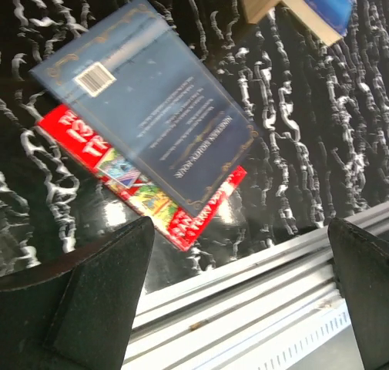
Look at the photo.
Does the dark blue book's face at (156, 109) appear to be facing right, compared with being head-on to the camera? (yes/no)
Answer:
Yes
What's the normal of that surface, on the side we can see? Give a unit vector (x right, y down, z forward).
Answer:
x=0.38, y=-0.10, z=-0.92
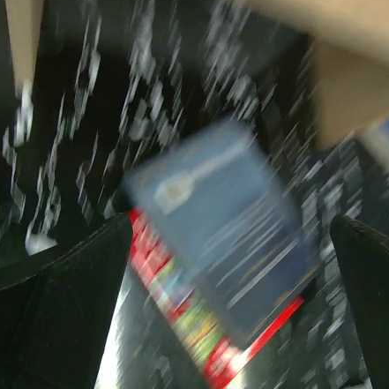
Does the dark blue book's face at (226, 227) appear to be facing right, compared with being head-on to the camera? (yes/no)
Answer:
Yes
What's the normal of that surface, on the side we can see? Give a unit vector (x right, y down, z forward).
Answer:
x=0.39, y=-0.20, z=-0.90
